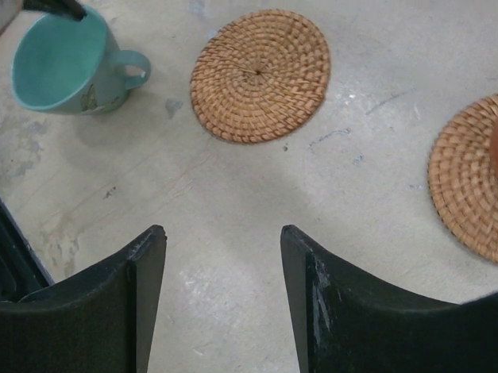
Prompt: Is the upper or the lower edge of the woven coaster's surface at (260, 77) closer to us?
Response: lower

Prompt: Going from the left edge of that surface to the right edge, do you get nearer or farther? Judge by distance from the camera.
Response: nearer

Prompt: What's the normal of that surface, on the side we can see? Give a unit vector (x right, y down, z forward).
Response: (-0.30, -0.23, -0.92)

